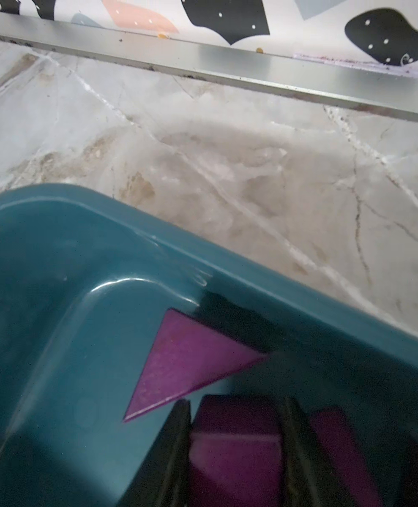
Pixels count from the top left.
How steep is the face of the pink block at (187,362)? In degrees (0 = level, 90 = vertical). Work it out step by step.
Normal (right, down, forward): [-0.24, -0.23, -0.94]
Up: [-0.25, -0.27, -0.93]
Result: 2°.

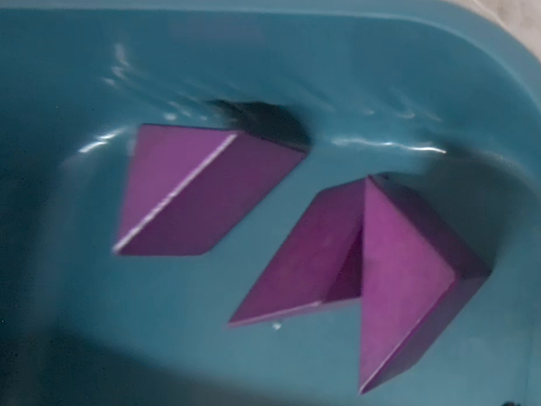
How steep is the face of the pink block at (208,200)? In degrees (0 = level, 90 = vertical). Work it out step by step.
Normal (right, down, forward): [0.17, 0.59, -0.79]
Up: [-0.70, -0.11, -0.70]
Result: 68°.

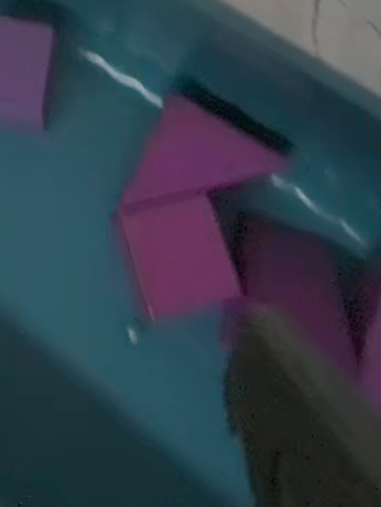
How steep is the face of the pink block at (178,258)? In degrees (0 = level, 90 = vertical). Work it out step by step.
Normal (right, down, forward): [0.17, -0.08, -0.98]
Up: [0.17, -0.09, -0.98]
Result: 1°.

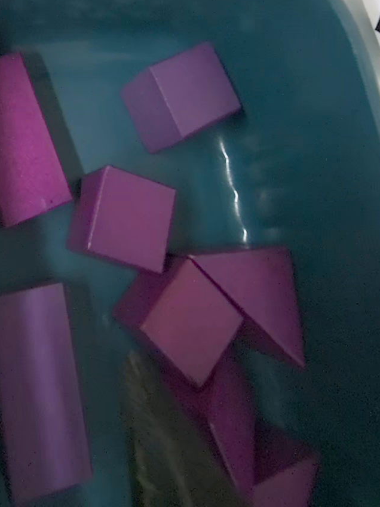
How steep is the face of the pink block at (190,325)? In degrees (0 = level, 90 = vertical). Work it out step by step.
Normal (right, down, forward): [0.48, 0.03, -0.87]
Up: [0.52, 0.00, -0.85]
Result: 3°.

